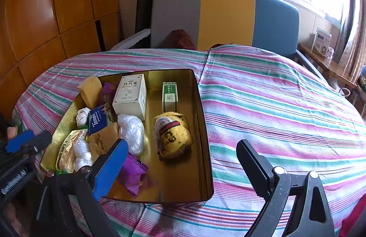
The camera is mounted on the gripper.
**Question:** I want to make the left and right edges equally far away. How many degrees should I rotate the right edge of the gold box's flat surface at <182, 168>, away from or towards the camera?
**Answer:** turn it 2 deg away from the camera

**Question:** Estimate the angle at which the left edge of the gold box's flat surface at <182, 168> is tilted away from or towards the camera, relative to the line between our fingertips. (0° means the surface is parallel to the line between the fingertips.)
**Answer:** 2 deg away from the camera

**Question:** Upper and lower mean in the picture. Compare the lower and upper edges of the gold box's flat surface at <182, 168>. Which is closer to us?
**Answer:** the lower edge

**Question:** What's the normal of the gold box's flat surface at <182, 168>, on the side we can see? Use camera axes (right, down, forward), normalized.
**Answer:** x=-0.03, y=-0.66, z=-0.75

